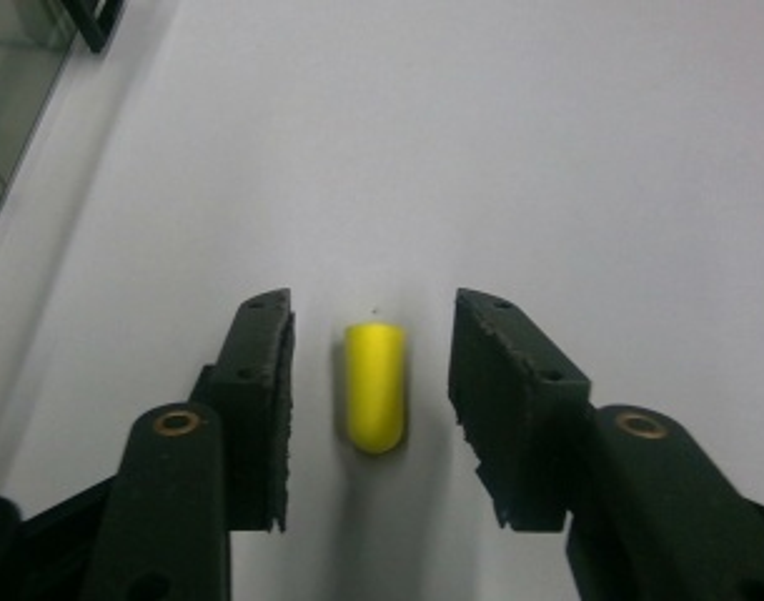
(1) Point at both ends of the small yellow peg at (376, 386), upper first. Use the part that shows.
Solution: (377, 321) and (375, 454)
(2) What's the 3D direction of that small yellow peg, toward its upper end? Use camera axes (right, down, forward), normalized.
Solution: (0.01, -0.98, 0.19)
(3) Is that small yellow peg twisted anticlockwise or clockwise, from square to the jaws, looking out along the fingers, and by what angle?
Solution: 2° clockwise
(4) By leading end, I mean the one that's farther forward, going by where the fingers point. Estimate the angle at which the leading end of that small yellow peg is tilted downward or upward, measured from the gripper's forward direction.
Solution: 62° upward
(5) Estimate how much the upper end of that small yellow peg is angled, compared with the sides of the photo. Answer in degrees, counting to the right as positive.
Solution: 1
